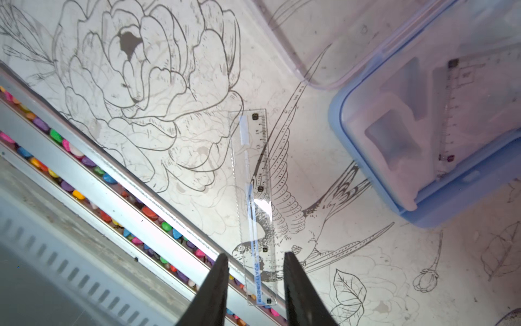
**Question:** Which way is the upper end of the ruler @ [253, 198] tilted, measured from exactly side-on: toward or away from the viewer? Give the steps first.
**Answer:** Ends: upper [246, 110]; lower [262, 305]
Axis, lower to upper (right, down, forward): [-0.07, -0.96, -0.27]
Result: Toward.

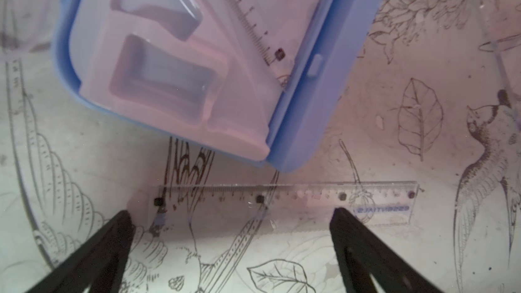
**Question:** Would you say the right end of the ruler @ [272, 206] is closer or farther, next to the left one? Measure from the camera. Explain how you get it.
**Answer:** Ends: right [423, 200]; left [146, 211]
Axis, left to right (right, down, forward): [0.93, 0.01, 0.36]
Result: Farther.

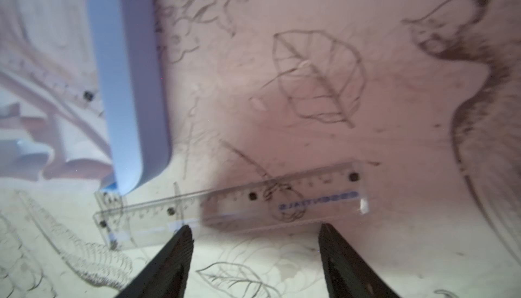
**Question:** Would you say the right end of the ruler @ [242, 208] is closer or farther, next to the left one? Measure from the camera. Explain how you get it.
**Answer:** Ends: right [369, 187]; left [91, 232]
Axis, left to right (right, down, forward): [0.96, -0.20, -0.18]
Result: Closer.

